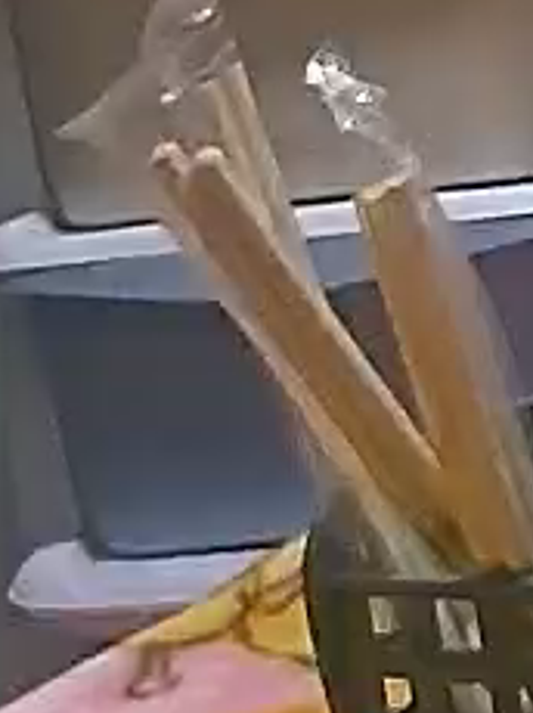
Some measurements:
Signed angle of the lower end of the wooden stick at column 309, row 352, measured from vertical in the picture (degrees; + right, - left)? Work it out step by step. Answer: Ends: lower column 452, row 564; upper column 174, row 136
Result: 33
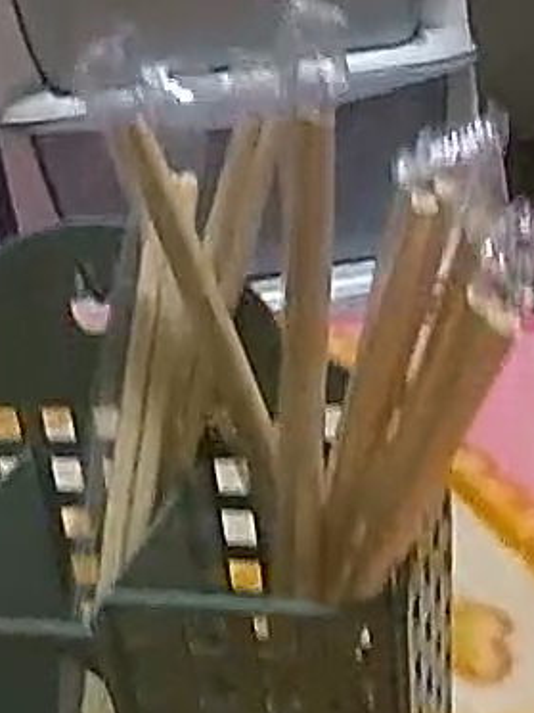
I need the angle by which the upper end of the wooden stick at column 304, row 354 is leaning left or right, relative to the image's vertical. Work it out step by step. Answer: Ends: upper column 307, row 113; lower column 298, row 597
Result: right by 1 degree
